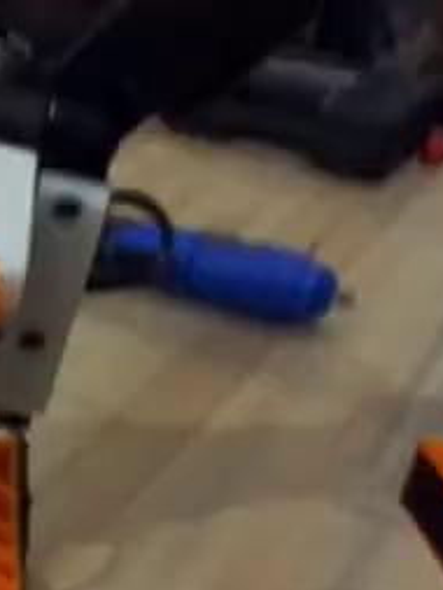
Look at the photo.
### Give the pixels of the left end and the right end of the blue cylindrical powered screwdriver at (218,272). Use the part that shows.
(101,245) and (342,301)

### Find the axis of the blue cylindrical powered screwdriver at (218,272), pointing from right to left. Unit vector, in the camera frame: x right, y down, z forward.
x=-0.95, y=-0.25, z=0.21

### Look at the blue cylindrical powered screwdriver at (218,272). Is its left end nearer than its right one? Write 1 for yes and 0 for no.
0

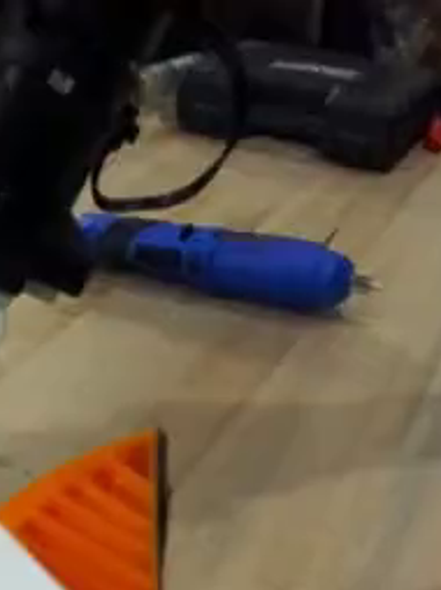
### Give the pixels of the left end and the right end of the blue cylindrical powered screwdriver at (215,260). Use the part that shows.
(79,234) and (352,286)

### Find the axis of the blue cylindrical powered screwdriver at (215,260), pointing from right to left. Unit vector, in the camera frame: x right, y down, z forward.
x=-0.95, y=-0.20, z=0.26

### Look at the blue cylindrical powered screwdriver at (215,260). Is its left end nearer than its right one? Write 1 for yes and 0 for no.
0

